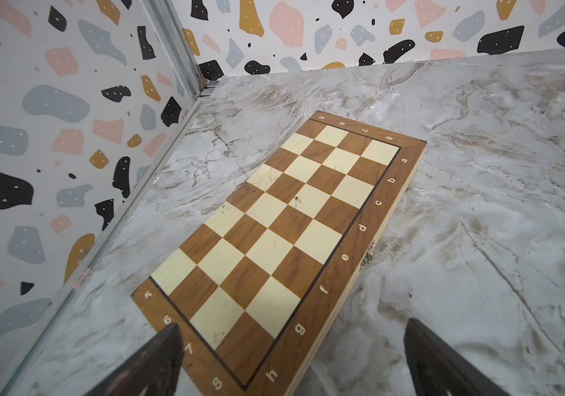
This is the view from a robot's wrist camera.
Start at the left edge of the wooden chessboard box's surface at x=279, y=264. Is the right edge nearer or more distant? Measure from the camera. nearer
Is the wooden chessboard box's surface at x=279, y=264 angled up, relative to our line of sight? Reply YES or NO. YES
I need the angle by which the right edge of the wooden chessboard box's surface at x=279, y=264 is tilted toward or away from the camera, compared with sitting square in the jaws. 6° toward
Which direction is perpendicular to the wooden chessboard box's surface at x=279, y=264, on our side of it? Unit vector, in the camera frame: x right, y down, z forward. [-0.16, -0.63, -0.76]
